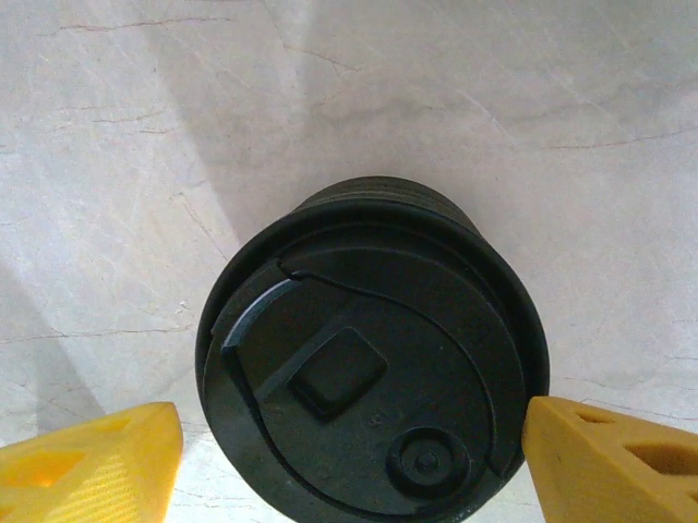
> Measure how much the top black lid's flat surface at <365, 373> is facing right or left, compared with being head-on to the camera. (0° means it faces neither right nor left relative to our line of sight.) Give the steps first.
Normal (right, down, forward): [-0.08, 0.19, -0.98]
Result: left by 3 degrees
